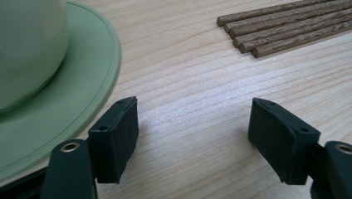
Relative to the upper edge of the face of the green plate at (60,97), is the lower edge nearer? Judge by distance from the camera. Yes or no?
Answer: yes
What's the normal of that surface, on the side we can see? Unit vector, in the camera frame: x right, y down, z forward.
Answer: x=0.01, y=-0.50, z=-0.87
